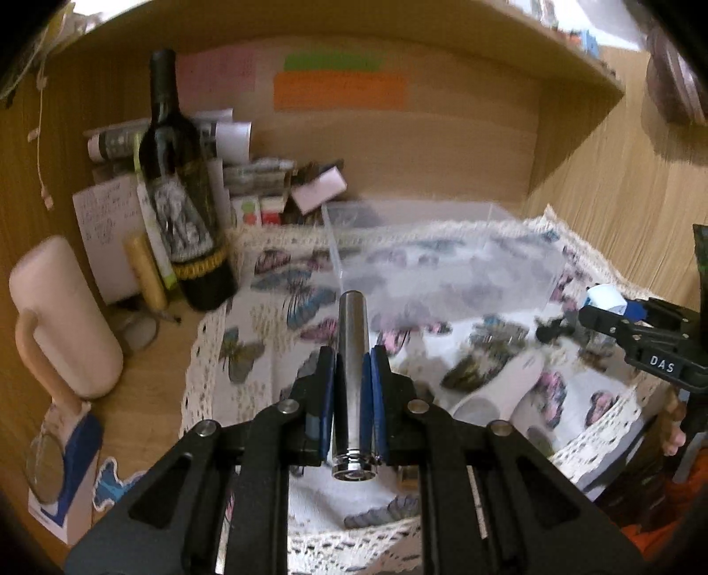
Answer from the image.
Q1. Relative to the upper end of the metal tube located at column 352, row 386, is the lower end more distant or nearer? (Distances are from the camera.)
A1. nearer

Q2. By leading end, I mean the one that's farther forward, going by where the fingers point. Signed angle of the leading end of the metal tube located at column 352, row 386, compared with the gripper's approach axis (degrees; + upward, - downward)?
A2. 19

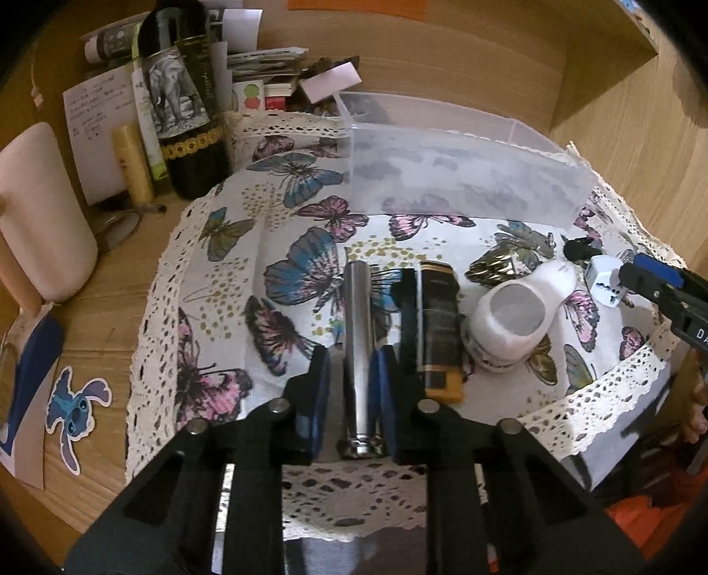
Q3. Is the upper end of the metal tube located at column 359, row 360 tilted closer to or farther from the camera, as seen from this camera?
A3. farther

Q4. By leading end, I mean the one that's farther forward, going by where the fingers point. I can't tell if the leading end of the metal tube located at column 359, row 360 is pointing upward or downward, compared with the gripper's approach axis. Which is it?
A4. up

